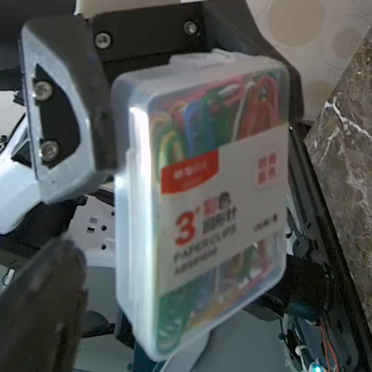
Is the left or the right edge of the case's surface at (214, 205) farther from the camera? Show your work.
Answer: Normal (right, down, forward): (0.50, 0.35, -0.79)
Result: The right edge
